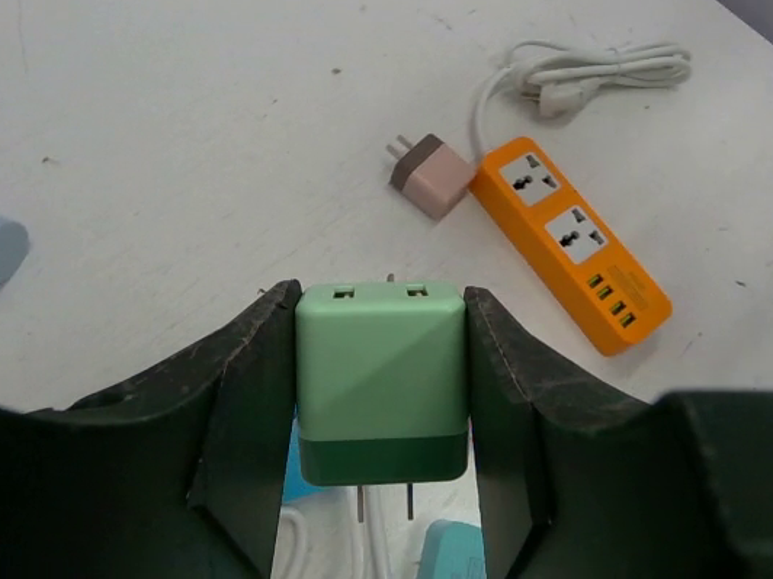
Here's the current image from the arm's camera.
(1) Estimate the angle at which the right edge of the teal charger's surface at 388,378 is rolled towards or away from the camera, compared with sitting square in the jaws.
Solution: Away from the camera by 3 degrees
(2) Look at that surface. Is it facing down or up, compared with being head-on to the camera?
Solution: Down
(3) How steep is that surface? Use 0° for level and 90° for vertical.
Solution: 32 degrees
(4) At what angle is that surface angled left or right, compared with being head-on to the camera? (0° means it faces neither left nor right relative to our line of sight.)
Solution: Right by 1 degree
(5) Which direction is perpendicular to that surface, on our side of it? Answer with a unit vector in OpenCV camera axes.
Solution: [0.02, 0.17, -0.98]
